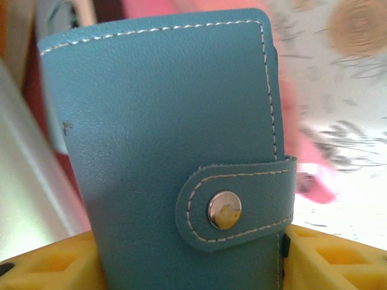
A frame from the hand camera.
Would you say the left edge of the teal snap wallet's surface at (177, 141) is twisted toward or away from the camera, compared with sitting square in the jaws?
Toward
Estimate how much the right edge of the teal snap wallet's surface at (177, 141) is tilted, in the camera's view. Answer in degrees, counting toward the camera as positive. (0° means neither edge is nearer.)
-7
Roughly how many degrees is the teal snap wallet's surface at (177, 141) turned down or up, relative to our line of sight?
Down by 5°
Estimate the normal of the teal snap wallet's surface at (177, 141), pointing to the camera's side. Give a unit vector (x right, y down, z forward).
[0.18, 0.11, -0.98]
